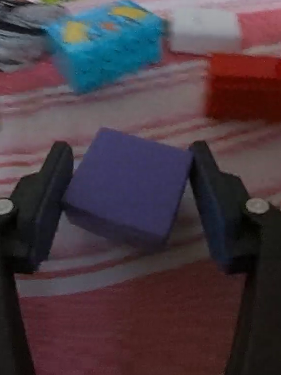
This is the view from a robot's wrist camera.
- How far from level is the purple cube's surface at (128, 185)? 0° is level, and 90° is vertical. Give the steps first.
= Normal (right, down, forward): [0.01, -0.46, -0.89]
Up: [0.00, -0.48, -0.88]
Result: 1°
